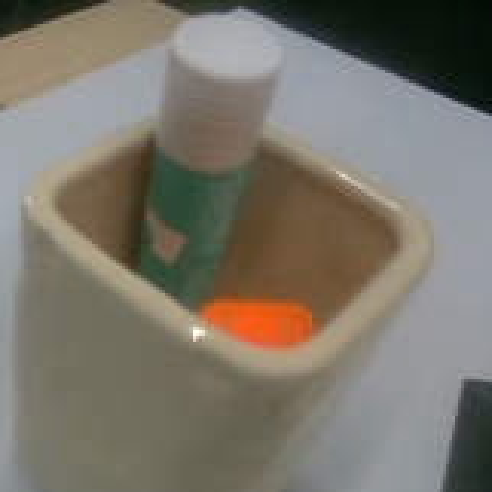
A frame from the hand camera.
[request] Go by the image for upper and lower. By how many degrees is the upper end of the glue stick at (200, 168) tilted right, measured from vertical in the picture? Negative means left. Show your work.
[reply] Ends: upper (239, 17); lower (165, 301)
Result: 15
